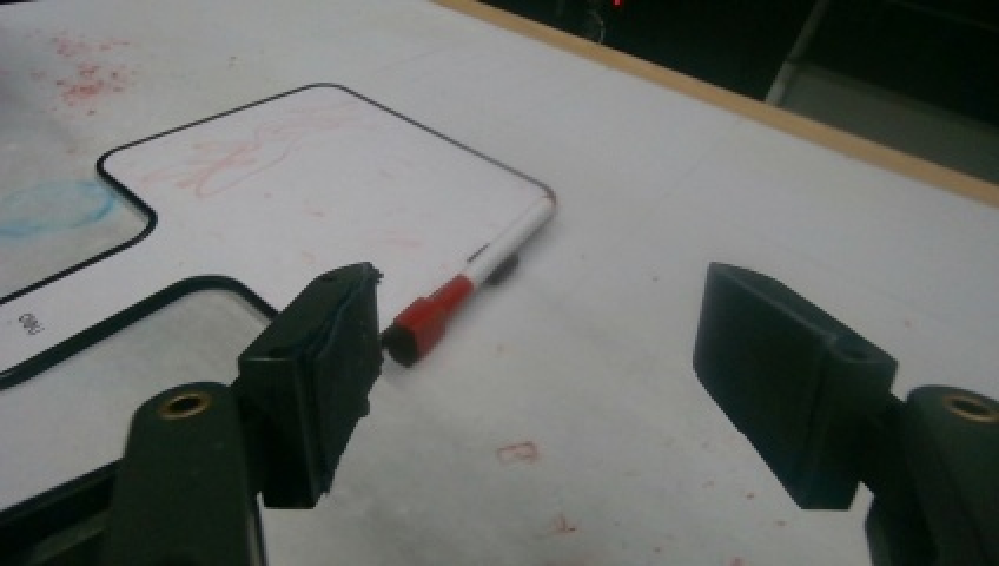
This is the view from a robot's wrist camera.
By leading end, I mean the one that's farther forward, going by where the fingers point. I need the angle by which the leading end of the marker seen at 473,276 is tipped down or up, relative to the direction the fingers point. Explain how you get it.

Ends: right 555,199; left 389,354
Axis, left to right (right, down, forward): x=0.49, y=-0.50, z=0.71
Fingers: x=-0.01, y=-0.31, z=0.95
Result: 18 deg up

